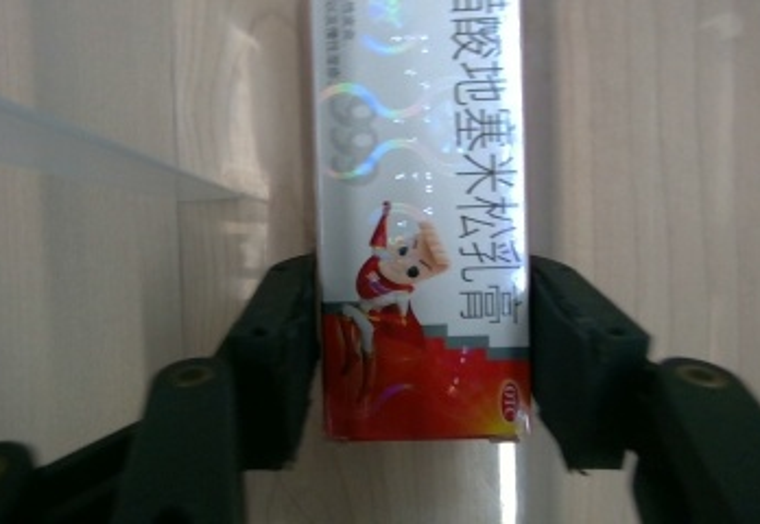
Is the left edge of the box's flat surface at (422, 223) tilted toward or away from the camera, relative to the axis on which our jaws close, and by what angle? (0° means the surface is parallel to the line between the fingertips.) 3° away.
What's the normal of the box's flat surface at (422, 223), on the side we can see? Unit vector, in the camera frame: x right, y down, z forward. [-0.04, 0.06, -1.00]
